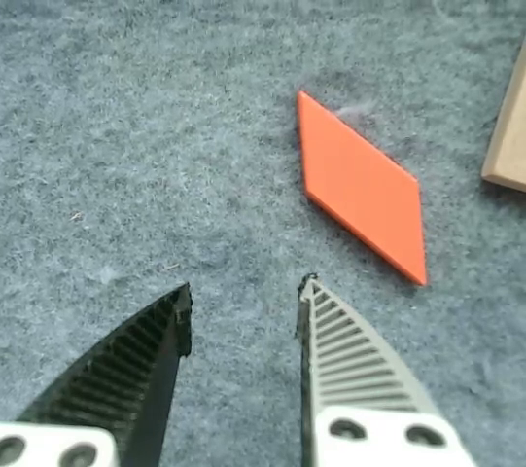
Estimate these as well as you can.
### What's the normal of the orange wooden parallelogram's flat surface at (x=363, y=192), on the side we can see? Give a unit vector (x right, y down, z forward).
(-0.02, -0.02, -1.00)

